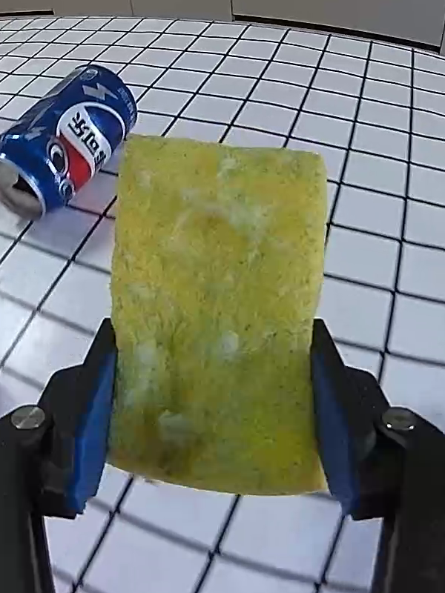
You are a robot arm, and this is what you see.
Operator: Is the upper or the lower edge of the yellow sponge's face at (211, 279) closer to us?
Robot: lower
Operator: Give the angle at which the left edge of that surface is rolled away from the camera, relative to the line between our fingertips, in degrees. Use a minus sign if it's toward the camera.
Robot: 4
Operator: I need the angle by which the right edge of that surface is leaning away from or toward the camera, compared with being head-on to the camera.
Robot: toward by 4 degrees
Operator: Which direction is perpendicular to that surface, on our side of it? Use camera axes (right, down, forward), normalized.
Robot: [-0.05, -0.37, -0.93]
